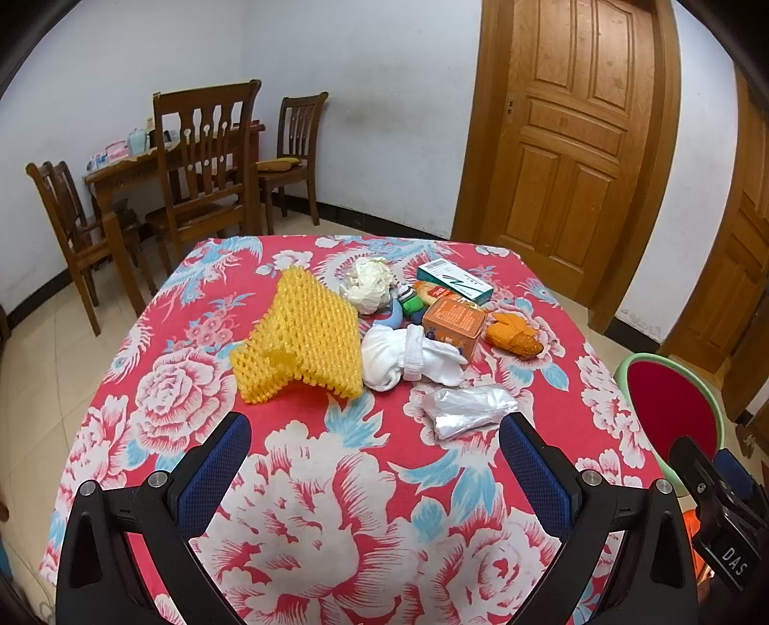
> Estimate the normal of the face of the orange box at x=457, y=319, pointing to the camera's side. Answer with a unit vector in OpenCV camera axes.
x=0.09, y=-0.79, z=-0.60
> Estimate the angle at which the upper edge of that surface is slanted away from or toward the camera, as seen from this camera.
Away by 53 deg.
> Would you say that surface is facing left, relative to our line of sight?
Nope.
